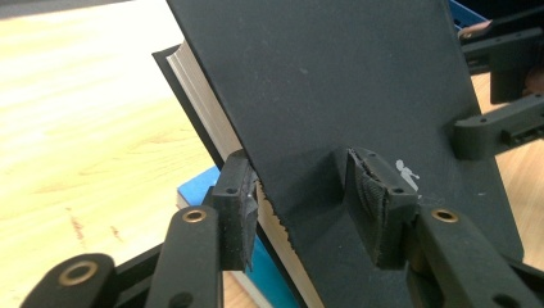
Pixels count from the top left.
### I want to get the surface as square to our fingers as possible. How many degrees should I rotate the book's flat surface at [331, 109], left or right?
Turn it left by 25 degrees

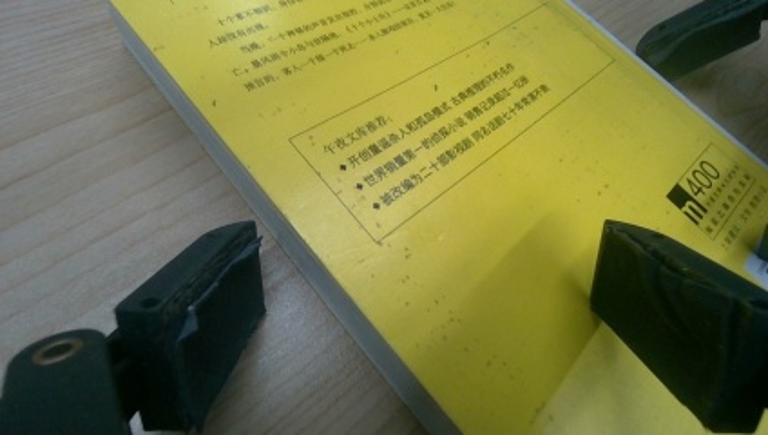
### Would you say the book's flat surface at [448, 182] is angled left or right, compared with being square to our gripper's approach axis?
Right

